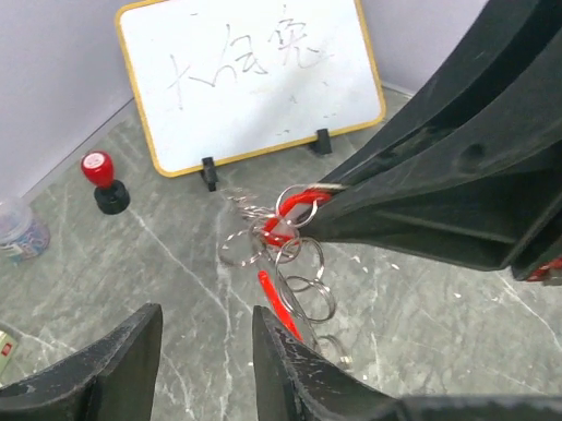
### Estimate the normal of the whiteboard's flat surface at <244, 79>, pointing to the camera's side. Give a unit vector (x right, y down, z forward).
(0.21, -0.09, -0.97)

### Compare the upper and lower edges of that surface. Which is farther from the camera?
Upper

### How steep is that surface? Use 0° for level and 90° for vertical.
34 deg

